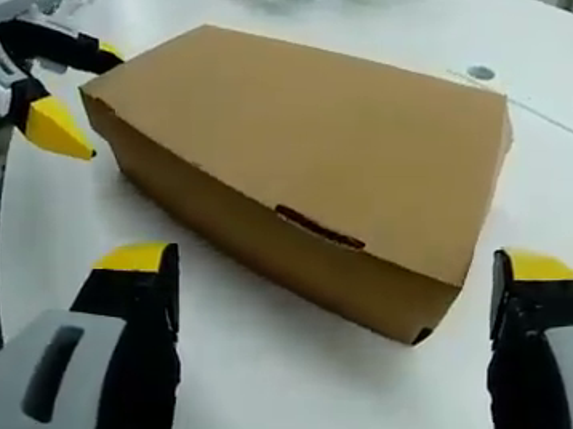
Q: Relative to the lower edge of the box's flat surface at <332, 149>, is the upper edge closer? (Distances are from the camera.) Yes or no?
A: No.
